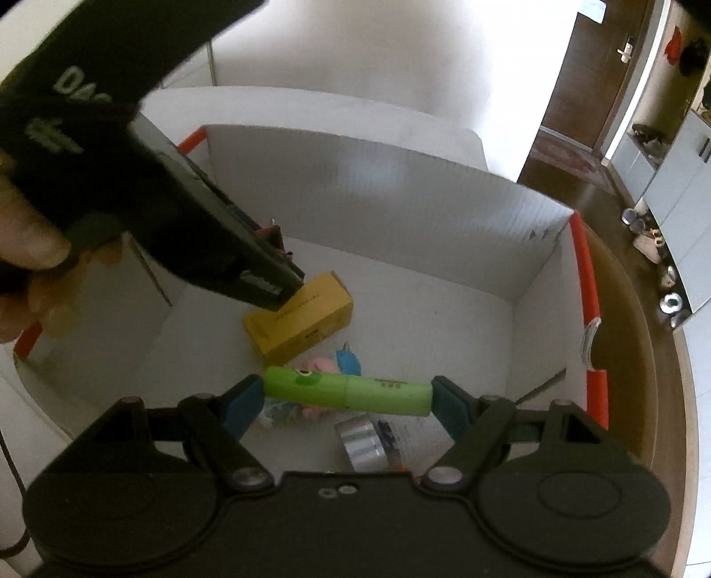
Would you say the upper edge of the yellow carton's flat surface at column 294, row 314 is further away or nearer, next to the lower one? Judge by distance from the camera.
further away
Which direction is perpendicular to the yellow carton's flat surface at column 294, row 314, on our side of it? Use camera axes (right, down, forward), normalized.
x=0.07, y=-0.54, z=-0.84
